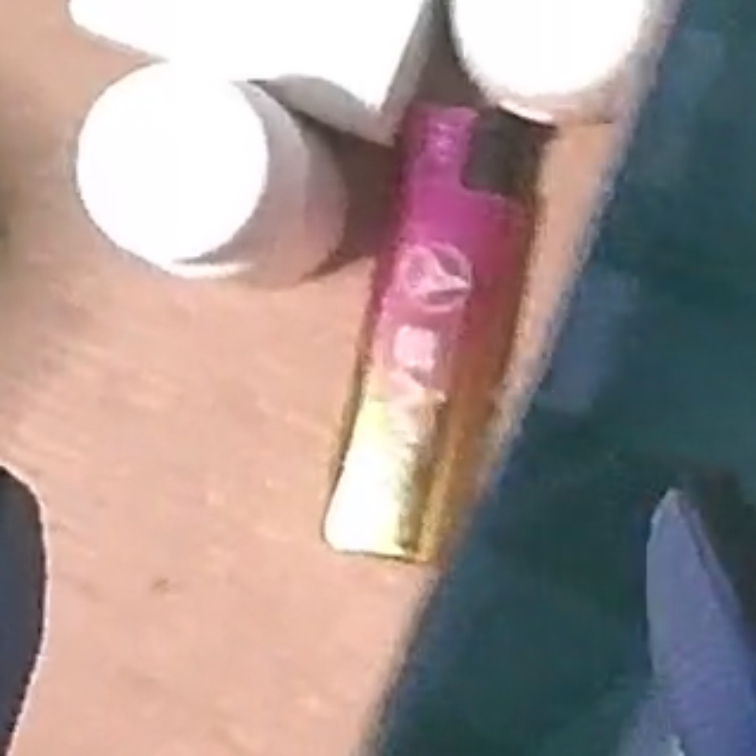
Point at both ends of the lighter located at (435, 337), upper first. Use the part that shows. (489, 110) and (379, 562)
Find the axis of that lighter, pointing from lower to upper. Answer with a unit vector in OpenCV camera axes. [0.24, -0.97, -0.07]
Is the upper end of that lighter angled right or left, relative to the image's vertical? Right
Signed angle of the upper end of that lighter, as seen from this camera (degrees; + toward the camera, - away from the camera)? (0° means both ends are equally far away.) 2
